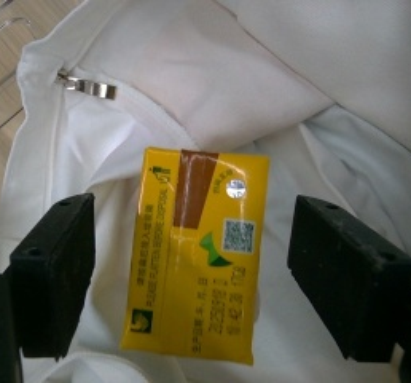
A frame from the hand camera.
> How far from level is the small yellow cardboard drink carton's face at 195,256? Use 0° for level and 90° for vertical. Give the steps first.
Normal (right, down, forward): x=0.06, y=-0.13, z=-0.99
Up: x=0.06, y=-0.14, z=-0.99
Result: 1°
